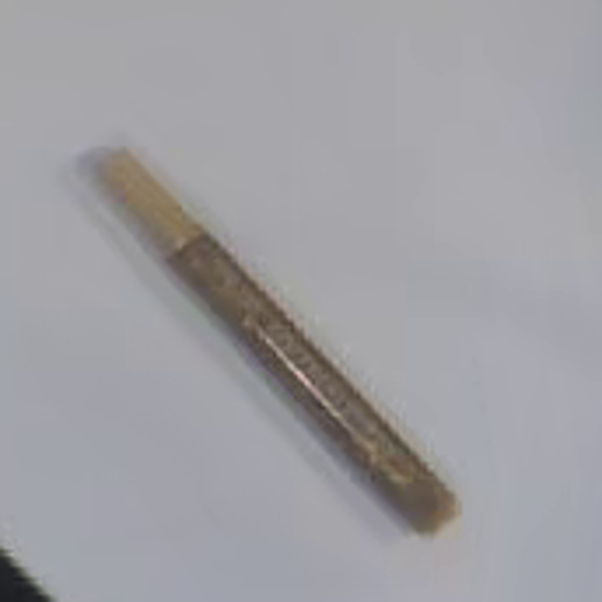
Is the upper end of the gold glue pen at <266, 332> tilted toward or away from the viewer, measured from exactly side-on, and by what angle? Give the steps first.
Ends: upper <103, 155>; lower <444, 526>
Axis, lower to upper (right, down, forward): (-0.64, -0.76, -0.09)
Result: toward by 5°
